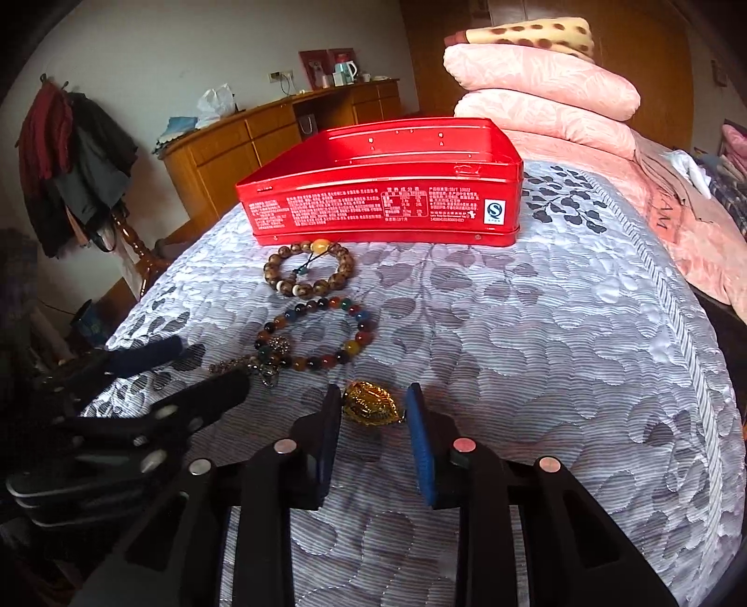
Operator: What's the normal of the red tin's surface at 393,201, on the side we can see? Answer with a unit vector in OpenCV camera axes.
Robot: [-0.25, 0.69, -0.68]
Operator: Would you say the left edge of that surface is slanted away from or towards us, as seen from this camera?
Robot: away from us
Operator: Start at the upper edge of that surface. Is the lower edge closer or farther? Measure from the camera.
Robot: farther
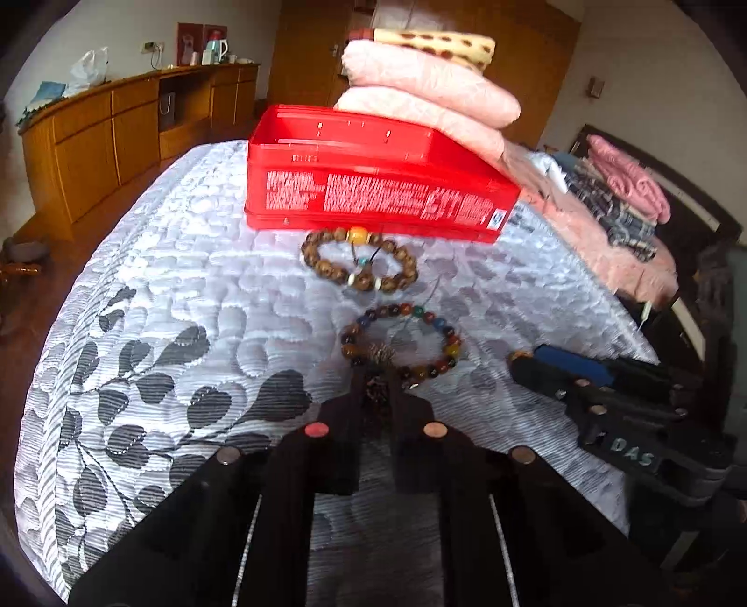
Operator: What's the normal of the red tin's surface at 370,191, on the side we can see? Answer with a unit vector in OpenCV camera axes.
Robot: [0.24, 0.72, -0.65]
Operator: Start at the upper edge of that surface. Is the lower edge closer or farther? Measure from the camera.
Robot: farther
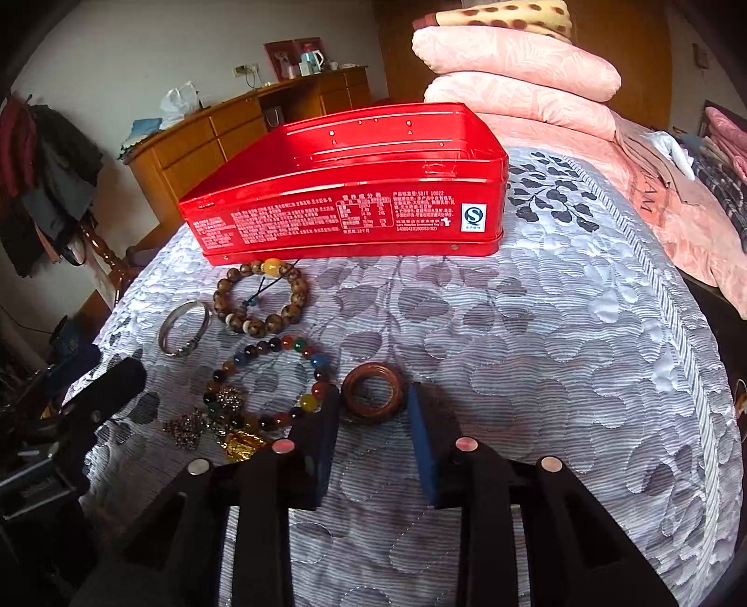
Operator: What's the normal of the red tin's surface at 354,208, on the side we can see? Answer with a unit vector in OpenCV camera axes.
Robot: [-0.15, 0.74, -0.66]
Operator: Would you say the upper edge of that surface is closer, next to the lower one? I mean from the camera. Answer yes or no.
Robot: yes
